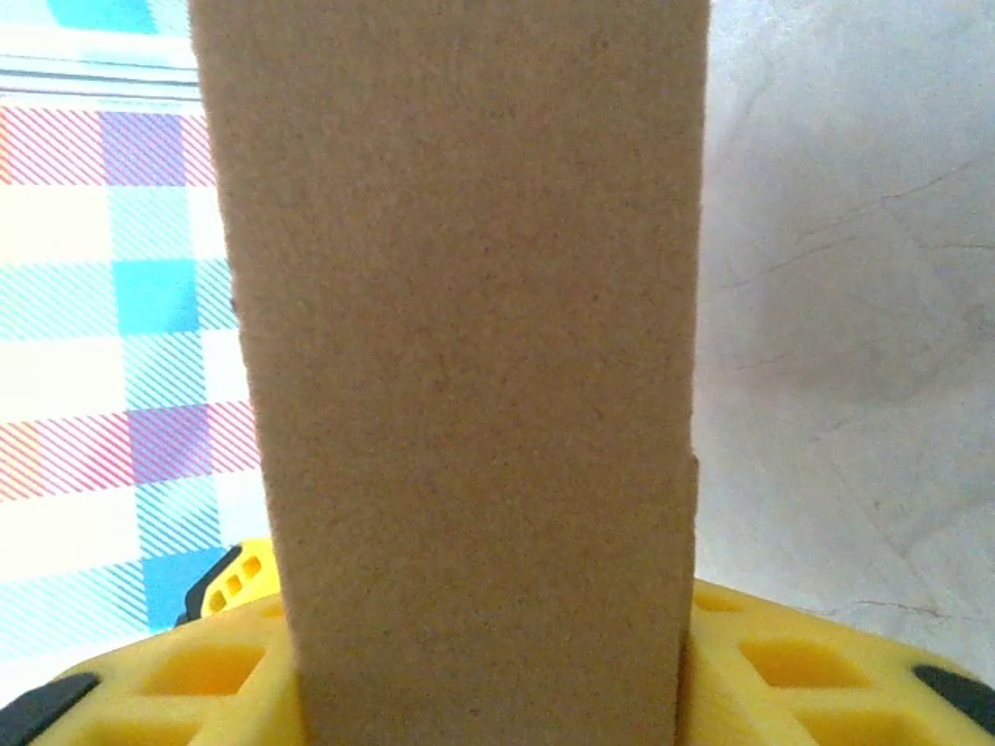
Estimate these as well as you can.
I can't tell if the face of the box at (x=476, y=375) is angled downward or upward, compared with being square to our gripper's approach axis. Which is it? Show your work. Normal (right, down, forward): [0.02, 0.26, -0.97]
Fingers: [-0.01, -0.44, 0.90]
Result: up
